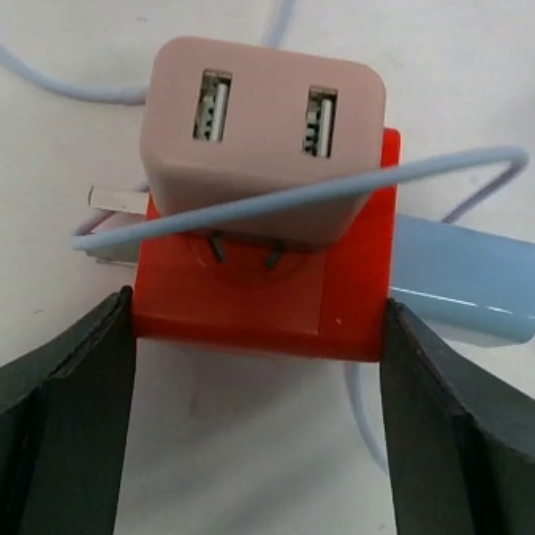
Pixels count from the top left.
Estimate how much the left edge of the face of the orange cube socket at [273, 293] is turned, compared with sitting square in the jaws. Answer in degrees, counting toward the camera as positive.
8
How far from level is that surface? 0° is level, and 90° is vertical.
19 degrees
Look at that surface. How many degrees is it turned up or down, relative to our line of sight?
4 degrees up
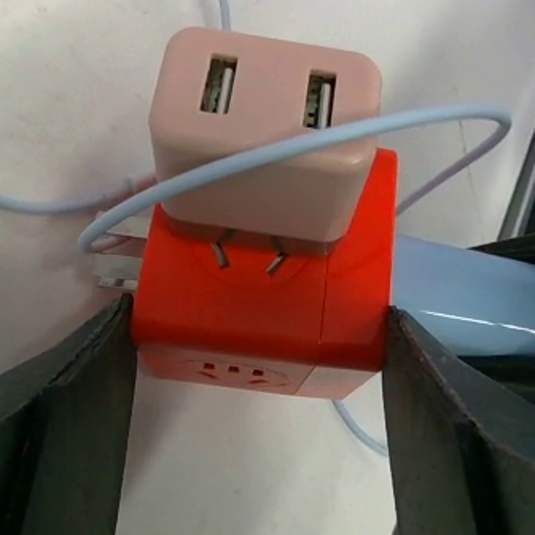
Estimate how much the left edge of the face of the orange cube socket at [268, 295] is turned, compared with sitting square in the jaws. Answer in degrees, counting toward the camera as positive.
6
